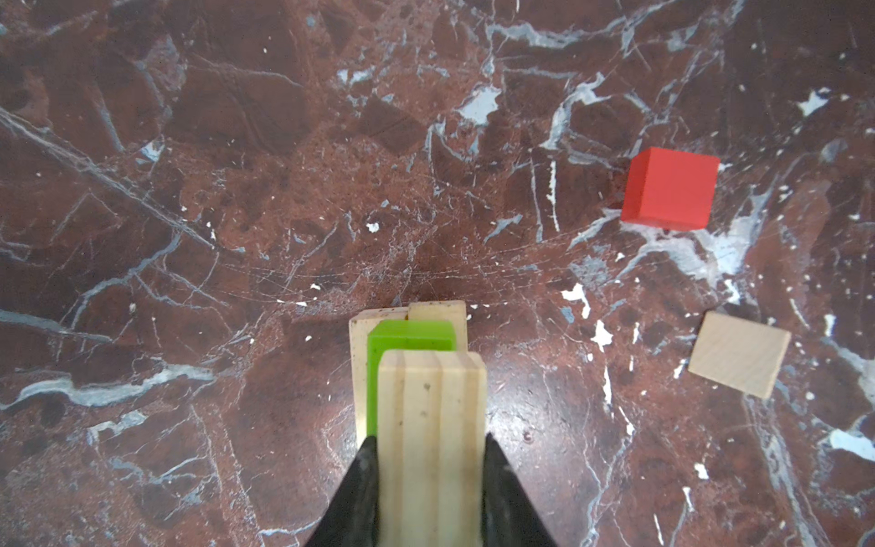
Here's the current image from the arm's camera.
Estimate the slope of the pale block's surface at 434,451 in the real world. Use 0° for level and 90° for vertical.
5°

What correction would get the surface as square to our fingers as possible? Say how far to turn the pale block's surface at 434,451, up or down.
turn it 24° down

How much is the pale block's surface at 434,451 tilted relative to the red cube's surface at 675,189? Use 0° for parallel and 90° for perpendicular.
6°

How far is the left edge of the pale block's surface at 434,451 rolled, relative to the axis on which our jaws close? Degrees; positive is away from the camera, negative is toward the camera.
-2

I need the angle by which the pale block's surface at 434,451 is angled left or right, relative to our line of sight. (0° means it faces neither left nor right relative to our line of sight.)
4° right

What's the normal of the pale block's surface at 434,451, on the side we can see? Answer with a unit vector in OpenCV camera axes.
[0.08, 0.04, -1.00]

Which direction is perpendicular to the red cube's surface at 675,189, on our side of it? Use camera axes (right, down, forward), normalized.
[-0.02, 0.03, -1.00]

